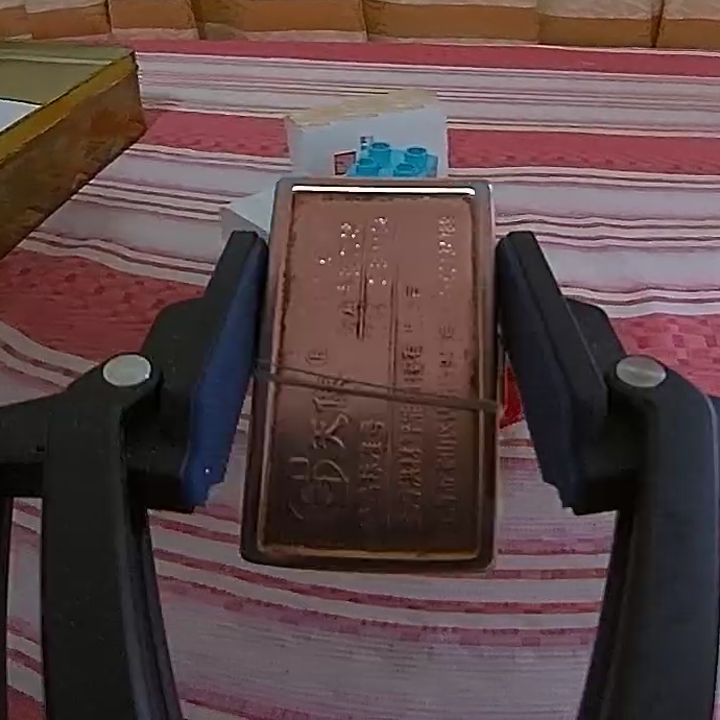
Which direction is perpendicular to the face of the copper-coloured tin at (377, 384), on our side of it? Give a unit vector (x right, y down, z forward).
[-0.07, -0.26, -0.96]
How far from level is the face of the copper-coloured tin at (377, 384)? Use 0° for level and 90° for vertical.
30 degrees
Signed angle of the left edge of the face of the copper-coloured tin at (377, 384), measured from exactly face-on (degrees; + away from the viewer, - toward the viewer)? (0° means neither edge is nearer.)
2
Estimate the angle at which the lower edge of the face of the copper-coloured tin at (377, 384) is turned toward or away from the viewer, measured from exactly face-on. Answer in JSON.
{"direction": "toward", "degrees": 13}
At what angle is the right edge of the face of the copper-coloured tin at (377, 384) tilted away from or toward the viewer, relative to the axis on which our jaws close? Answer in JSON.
{"direction": "toward", "degrees": 3}
